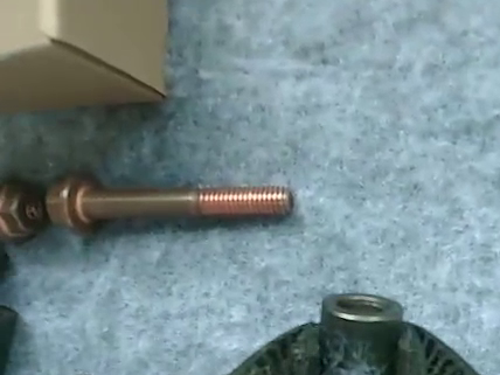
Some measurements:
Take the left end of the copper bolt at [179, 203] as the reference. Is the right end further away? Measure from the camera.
nope

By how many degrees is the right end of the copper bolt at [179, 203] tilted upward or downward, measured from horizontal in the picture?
1 deg upward

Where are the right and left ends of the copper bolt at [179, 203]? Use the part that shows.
[292, 202] and [46, 204]

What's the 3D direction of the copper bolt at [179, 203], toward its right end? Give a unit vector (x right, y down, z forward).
(0.95, -0.02, -0.31)

